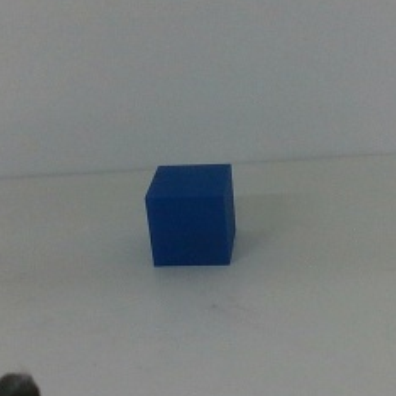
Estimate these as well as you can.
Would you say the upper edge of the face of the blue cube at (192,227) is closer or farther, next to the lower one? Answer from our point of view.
Closer
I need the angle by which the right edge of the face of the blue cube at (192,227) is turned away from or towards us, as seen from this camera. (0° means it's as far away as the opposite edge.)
6° towards
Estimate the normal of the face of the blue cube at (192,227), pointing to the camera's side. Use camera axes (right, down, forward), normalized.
x=-0.08, y=0.54, z=-0.84
